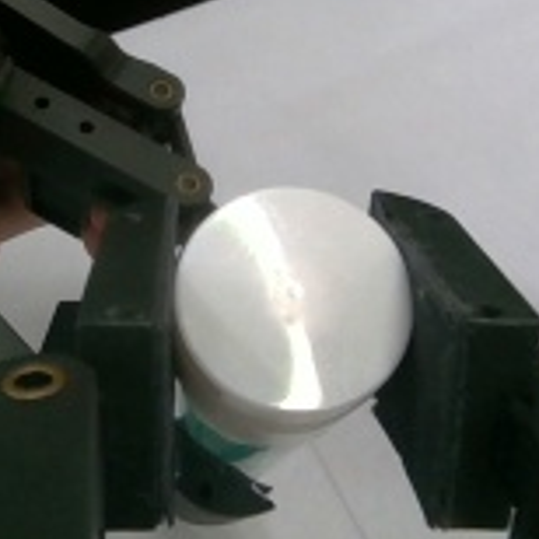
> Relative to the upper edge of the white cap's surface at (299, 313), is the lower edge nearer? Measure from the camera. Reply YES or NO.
YES
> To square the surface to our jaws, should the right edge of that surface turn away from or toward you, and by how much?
turn it 3 degrees toward me
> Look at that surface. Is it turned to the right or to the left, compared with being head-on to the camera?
to the right
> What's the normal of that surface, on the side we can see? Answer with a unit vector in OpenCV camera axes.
[0.13, -0.40, -0.91]
